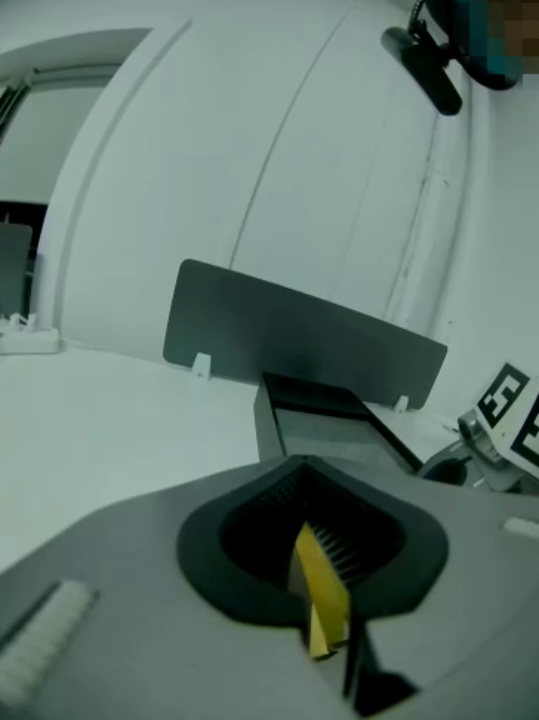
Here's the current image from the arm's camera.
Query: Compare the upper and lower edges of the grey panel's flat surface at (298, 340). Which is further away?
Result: Lower
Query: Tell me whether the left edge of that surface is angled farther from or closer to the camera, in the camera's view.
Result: Closer
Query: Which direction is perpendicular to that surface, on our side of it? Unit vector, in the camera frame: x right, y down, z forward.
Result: (0.12, 0.34, -0.93)
